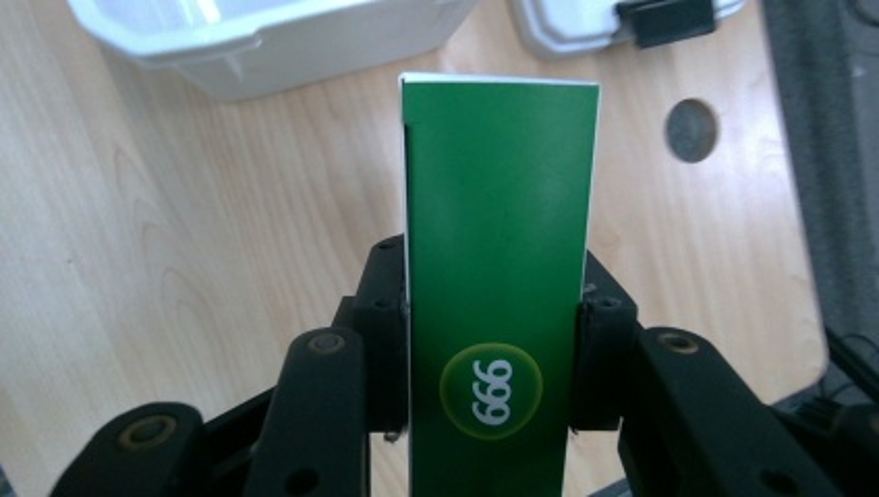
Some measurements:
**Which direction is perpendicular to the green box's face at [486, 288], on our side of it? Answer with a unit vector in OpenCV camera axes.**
[0.02, 0.23, -0.97]

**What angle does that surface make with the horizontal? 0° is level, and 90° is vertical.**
14 degrees

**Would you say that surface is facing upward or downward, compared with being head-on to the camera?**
Downward

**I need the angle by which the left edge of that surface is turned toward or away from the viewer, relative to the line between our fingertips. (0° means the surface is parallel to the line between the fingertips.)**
1 degree toward the viewer

